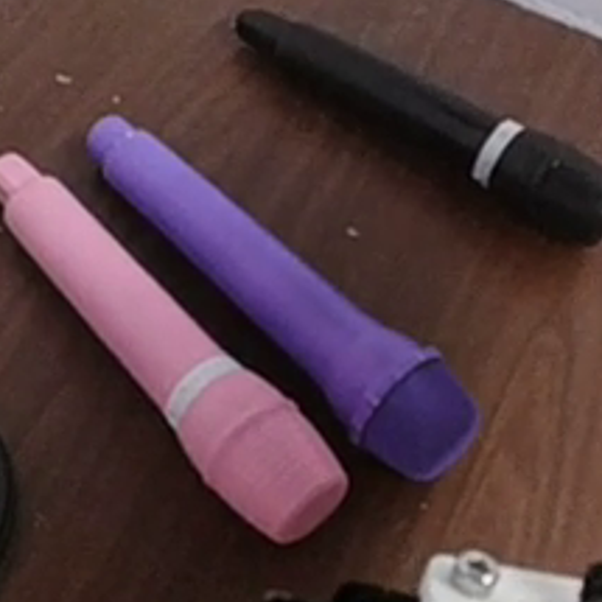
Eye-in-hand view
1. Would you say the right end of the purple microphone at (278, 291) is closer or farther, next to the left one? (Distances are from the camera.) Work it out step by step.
Ends: right (462, 456); left (92, 128)
Axis, left to right (right, down, forward): x=0.66, y=0.59, z=-0.46
Result: Closer.
